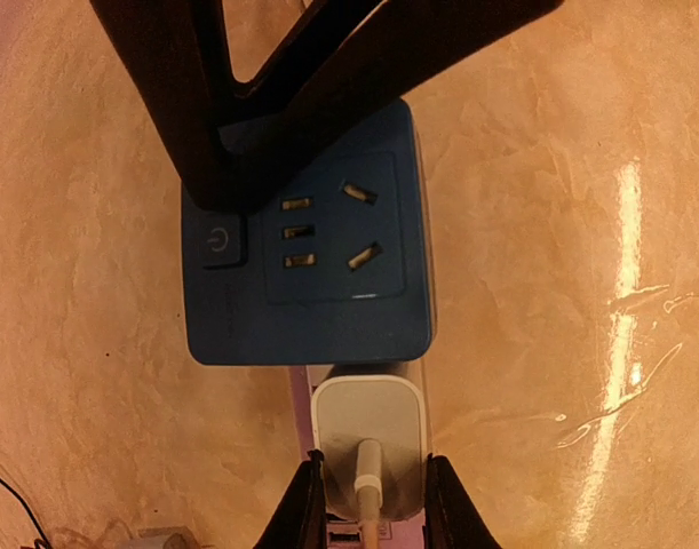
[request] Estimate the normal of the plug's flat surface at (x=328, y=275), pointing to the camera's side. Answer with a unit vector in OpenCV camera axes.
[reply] [-0.22, 0.00, -0.98]
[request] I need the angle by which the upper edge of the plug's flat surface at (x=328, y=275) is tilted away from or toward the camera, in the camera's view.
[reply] 0 deg
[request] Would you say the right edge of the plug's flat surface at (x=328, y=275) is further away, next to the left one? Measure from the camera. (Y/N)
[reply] N
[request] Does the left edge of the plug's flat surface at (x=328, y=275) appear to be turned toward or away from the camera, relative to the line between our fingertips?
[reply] away
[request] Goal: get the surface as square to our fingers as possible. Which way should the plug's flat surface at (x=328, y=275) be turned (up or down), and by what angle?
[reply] turn it down by 26 deg
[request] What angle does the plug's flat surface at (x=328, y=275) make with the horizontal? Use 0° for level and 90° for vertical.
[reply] 4 deg
